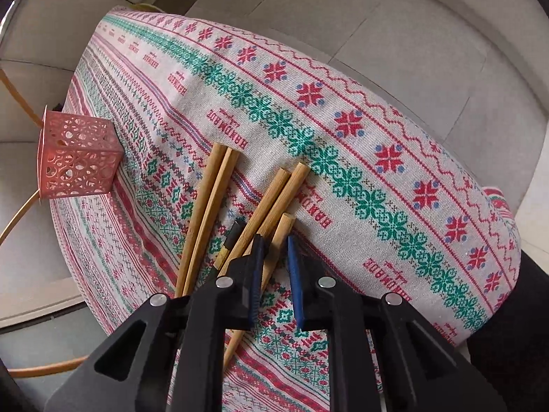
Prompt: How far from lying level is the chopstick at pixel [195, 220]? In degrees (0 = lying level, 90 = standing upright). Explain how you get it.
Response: Ends: lower [177, 297]; upper [220, 143]
Axis, upper to lower (right, down, forward): (-0.37, 0.89, 0.27)
Up: (-0.37, 0.13, -0.92)
Result: 1°

